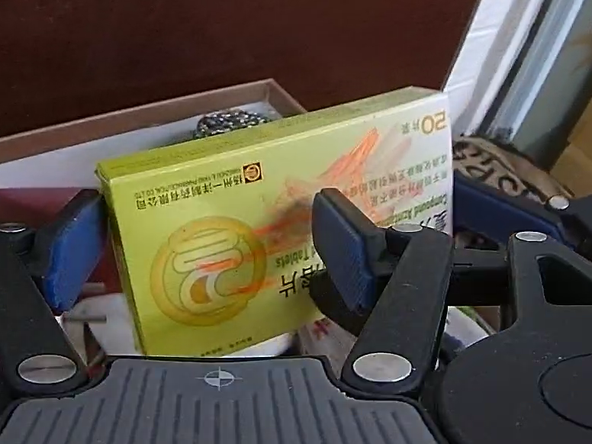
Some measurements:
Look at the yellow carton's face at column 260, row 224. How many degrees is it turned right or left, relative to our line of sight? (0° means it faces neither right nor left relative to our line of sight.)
Right by 28°
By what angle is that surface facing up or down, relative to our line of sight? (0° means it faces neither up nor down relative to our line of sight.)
Down by 21°
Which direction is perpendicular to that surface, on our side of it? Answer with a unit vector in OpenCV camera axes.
[0.50, 0.32, -0.81]
